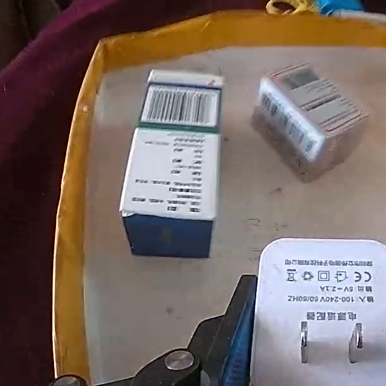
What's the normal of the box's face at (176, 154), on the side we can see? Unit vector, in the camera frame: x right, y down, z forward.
x=0.03, y=-0.54, z=-0.84
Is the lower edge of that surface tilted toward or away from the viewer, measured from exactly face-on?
Toward
